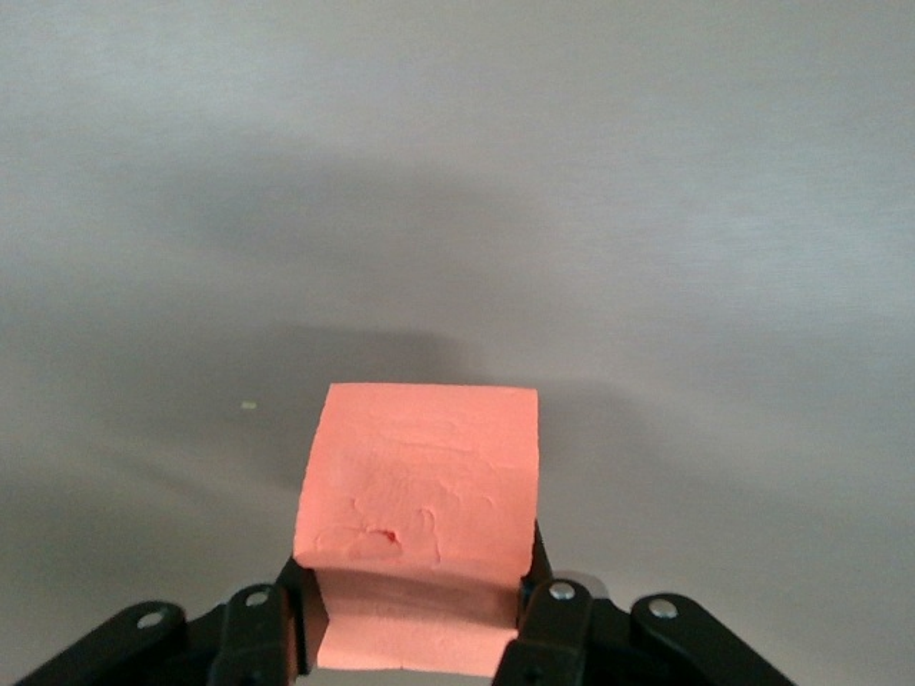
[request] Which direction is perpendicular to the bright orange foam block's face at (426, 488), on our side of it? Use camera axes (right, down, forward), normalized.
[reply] [-0.03, -0.71, -0.71]
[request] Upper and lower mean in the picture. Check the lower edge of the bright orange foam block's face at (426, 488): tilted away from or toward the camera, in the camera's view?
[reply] Toward
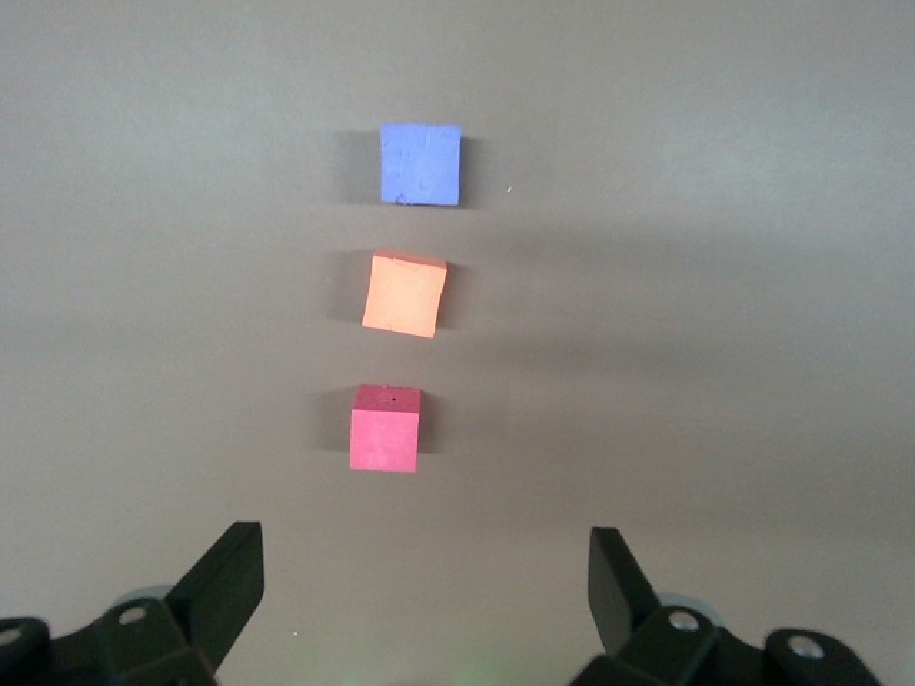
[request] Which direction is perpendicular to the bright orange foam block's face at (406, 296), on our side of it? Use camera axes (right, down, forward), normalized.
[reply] [0.06, 0.27, -0.96]
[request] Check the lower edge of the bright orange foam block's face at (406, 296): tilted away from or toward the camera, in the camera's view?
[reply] Away
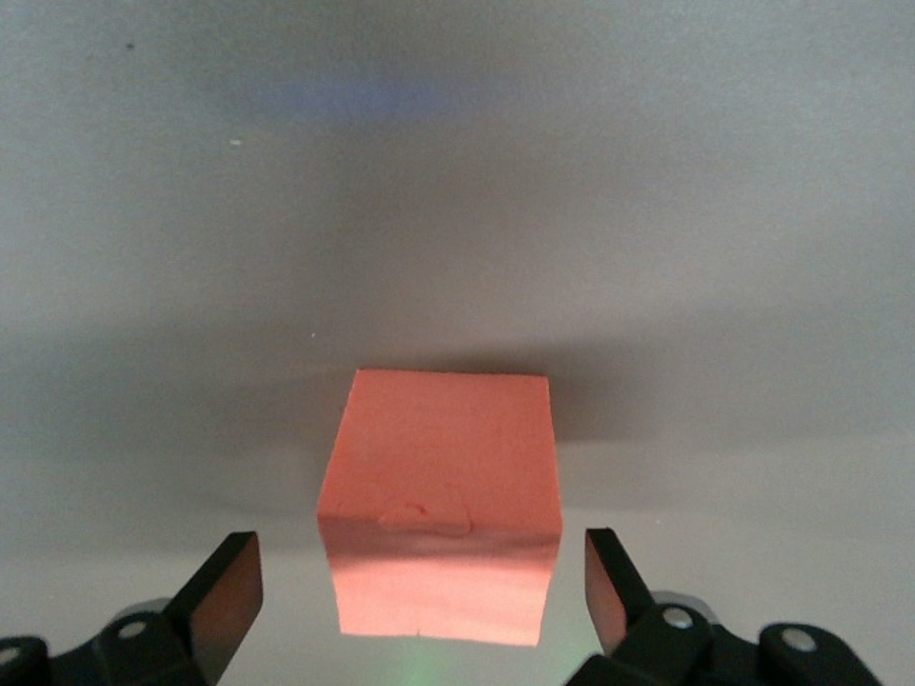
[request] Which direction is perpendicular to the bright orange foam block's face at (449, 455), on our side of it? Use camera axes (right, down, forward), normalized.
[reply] [-0.01, -0.80, -0.60]
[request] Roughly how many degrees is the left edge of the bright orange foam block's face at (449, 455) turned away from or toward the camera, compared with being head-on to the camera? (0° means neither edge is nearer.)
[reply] 2 degrees away
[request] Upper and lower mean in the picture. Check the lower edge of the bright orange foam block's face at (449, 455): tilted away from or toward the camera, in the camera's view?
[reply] Toward
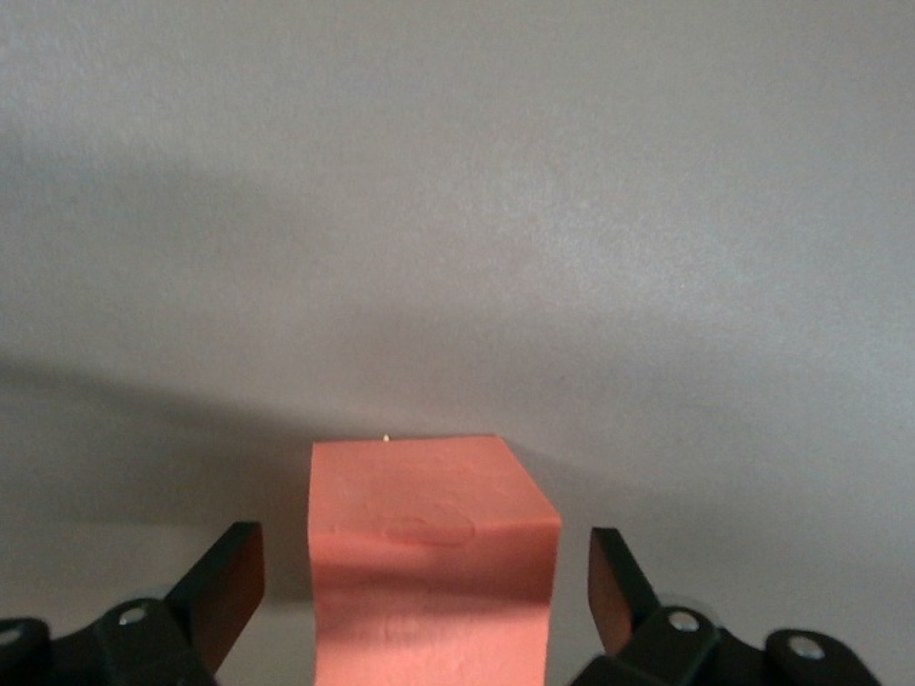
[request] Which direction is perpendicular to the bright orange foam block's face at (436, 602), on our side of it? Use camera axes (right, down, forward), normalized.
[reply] [0.18, 0.18, -0.97]
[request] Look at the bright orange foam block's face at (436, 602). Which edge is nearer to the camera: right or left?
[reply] Left
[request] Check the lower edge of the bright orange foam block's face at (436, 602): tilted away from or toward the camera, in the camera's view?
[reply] Away
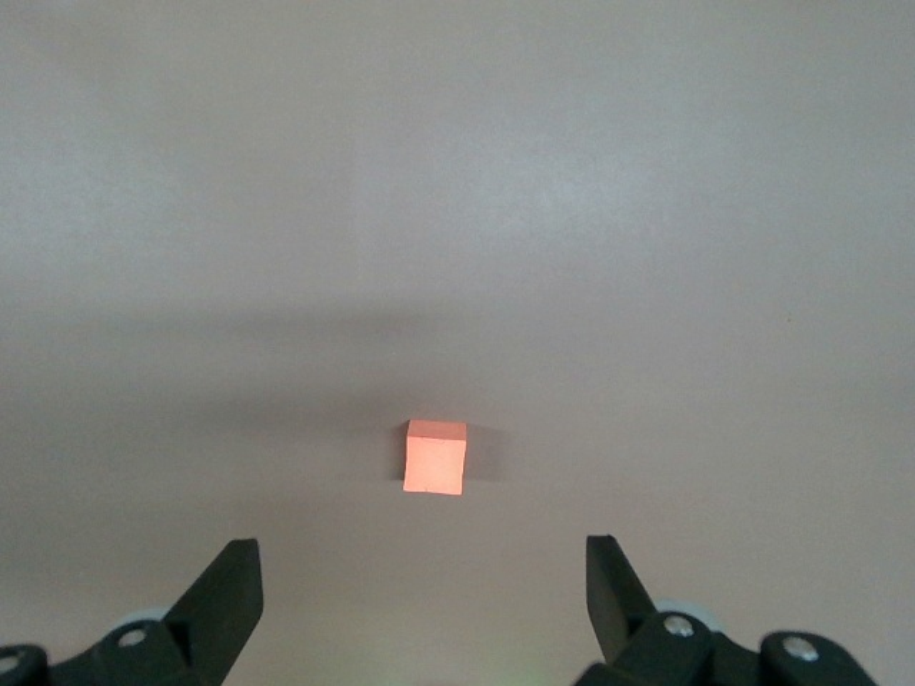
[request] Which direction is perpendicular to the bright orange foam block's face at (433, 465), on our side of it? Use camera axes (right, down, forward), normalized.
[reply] [-0.02, 0.17, -0.99]
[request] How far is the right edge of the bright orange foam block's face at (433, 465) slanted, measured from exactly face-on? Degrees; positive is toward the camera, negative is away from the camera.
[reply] 4
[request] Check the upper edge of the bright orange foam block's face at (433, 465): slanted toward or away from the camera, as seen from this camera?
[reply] Toward
